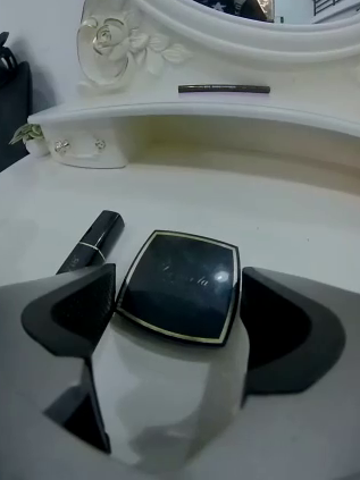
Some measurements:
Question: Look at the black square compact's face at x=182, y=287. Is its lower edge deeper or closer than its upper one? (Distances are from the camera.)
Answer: closer

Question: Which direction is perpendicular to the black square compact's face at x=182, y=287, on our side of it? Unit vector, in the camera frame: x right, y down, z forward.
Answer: x=-0.06, y=-0.57, z=-0.82

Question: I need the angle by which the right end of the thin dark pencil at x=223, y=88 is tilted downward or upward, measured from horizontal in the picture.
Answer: downward by 1 deg

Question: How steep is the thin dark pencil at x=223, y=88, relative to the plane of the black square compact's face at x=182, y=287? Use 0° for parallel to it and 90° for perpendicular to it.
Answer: 1 deg

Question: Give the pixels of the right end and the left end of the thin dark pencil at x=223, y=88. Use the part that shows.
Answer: x=269, y=91 and x=178, y=89

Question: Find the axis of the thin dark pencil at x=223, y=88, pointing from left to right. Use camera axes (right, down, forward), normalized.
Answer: x=1.00, y=-0.02, z=-0.04

